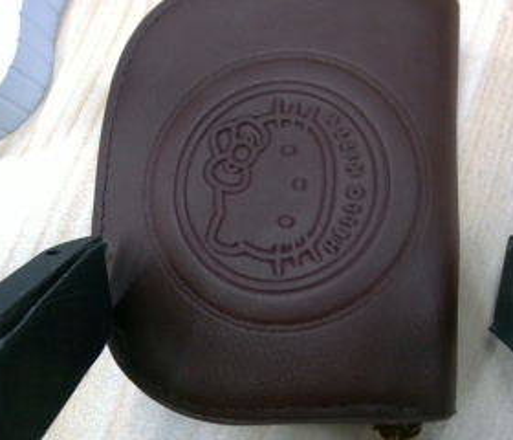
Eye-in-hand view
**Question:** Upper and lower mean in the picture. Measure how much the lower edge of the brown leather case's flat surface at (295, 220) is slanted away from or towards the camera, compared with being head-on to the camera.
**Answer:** 8° towards

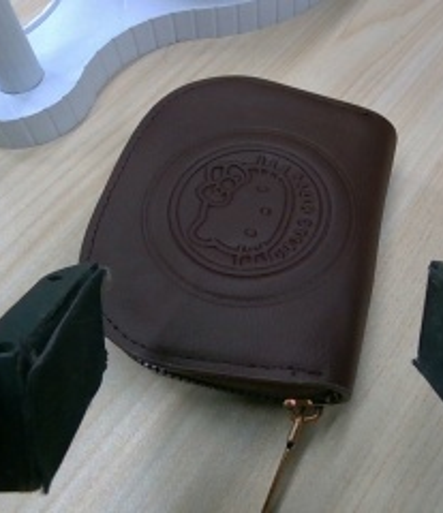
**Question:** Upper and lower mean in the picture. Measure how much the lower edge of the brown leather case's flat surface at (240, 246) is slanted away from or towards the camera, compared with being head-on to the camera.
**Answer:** 29° towards

